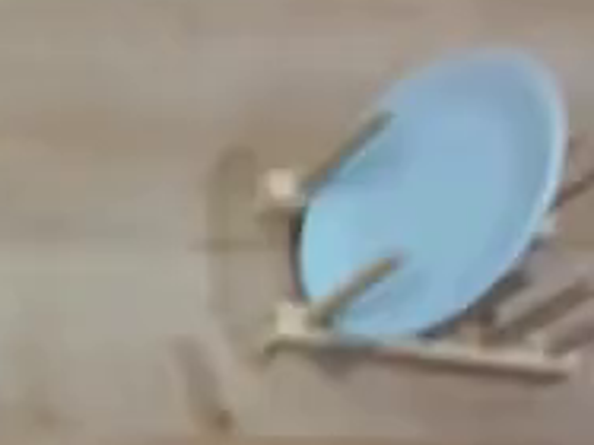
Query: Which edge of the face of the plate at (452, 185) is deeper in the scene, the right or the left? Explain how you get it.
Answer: Normal (right, down, forward): [-0.76, -0.29, -0.58]
Result: The left edge.
